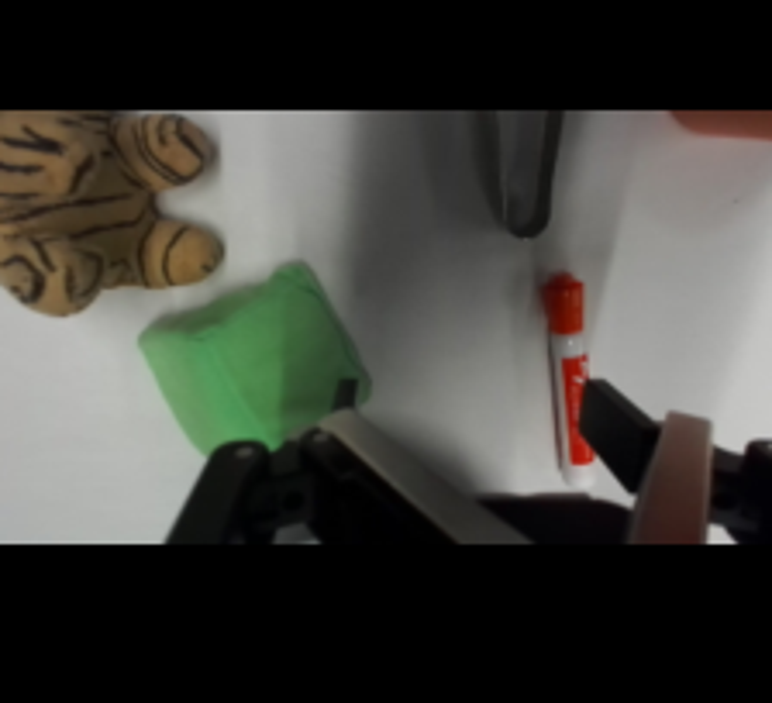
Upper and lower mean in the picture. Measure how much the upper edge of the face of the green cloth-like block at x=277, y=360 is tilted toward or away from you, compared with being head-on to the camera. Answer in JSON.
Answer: {"direction": "toward", "degrees": 6}
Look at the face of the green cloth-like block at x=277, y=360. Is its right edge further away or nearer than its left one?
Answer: further away
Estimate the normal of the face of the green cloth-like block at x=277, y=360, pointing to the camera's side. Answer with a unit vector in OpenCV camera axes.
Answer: x=0.58, y=0.07, z=-0.81
